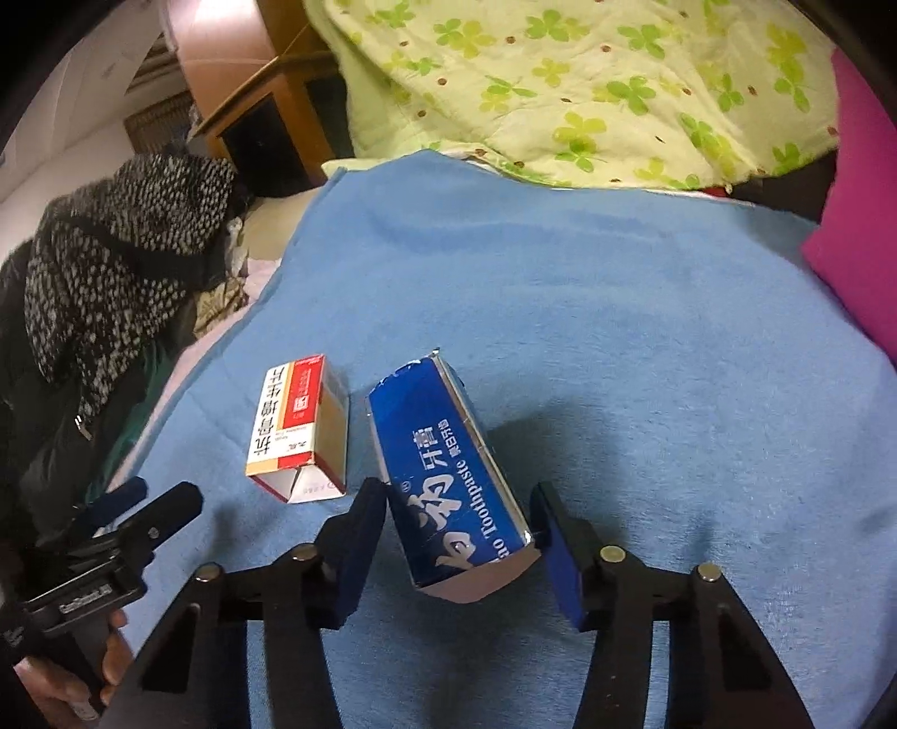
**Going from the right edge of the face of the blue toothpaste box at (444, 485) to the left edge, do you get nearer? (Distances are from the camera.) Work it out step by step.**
Normal (right, down, forward): [-0.31, -0.65, -0.69]
Result: no

